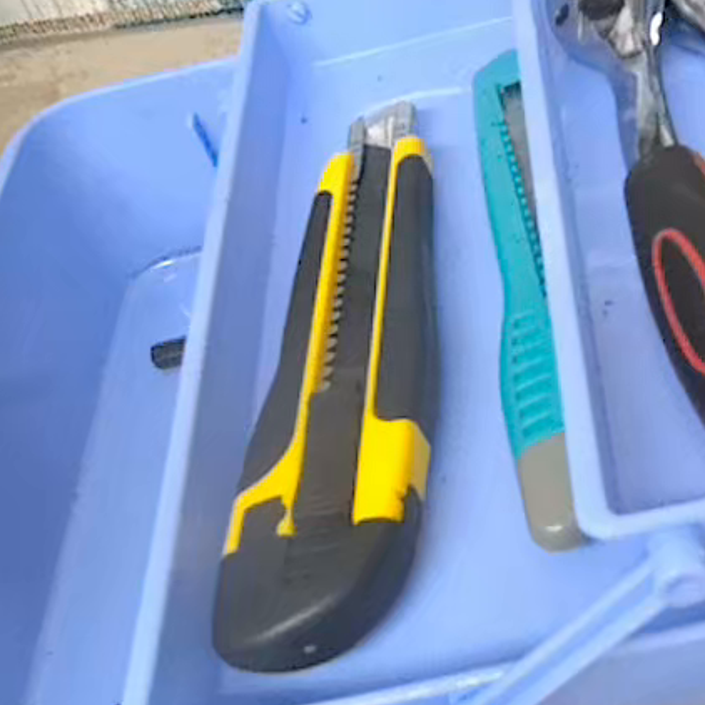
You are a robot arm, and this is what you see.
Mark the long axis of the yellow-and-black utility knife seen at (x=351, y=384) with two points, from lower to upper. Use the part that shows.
(x=315, y=679) and (x=386, y=98)
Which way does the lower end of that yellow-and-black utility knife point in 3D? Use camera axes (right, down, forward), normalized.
[-0.09, 0.72, -0.69]
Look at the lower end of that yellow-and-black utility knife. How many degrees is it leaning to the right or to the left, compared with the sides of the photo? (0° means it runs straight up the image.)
7° to the left.
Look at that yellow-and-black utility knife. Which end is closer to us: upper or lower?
The lower end.
